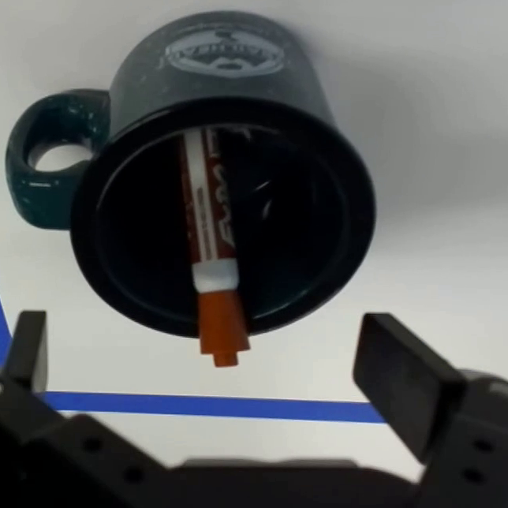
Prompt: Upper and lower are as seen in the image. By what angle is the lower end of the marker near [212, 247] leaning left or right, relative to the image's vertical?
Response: Right by 7°

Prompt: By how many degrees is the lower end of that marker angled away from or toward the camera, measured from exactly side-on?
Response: Toward by 7°

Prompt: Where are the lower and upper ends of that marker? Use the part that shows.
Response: [227, 366] and [197, 129]

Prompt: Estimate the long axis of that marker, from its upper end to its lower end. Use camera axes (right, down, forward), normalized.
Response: [0.13, 0.99, -0.10]

